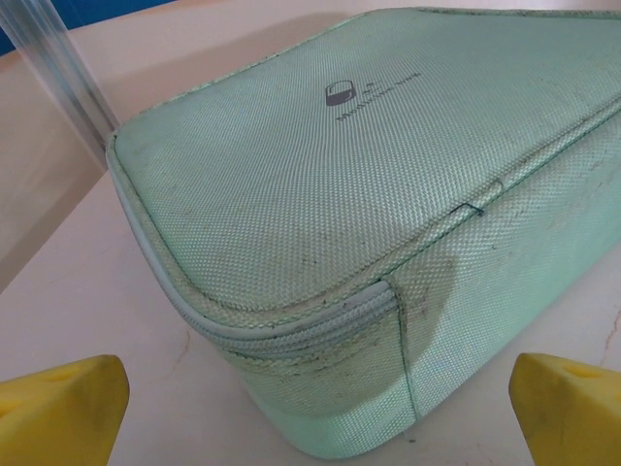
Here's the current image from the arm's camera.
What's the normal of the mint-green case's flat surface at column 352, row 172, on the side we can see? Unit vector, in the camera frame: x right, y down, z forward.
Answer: x=-0.21, y=-0.73, z=-0.65
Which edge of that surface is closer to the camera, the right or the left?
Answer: right
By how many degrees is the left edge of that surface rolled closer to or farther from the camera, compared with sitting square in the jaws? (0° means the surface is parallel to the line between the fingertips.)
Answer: 11 degrees farther
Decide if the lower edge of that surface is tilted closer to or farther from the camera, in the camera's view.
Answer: closer
